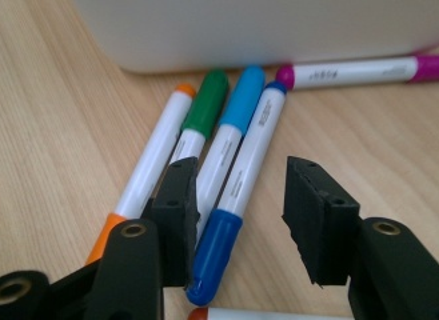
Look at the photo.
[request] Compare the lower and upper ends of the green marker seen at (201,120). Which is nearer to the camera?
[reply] Lower
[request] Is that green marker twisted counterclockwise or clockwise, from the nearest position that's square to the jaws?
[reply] Clockwise
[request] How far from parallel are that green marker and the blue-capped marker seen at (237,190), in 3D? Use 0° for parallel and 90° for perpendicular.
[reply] 1°
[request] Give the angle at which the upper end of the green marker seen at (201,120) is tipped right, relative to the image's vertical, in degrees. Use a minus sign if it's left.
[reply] 25
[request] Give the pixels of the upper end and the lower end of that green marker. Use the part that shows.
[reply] (223,72) and (179,166)
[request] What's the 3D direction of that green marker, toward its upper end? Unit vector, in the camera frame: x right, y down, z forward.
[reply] (0.37, -0.87, 0.32)
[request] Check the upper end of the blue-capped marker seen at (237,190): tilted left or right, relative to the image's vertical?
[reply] Right
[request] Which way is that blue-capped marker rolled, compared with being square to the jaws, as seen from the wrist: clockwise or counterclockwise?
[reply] Clockwise
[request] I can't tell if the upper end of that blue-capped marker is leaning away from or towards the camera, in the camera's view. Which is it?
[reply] Away
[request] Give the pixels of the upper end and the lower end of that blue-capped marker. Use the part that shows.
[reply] (279,82) and (194,303)
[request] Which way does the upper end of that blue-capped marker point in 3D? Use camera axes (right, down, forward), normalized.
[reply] (0.37, -0.87, 0.33)
